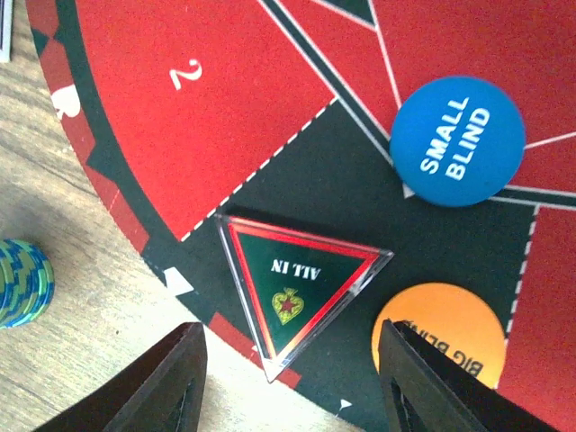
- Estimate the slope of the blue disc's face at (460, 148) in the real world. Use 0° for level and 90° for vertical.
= 2 deg
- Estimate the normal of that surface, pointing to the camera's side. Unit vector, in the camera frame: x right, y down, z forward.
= x=-0.15, y=-0.01, z=-0.99
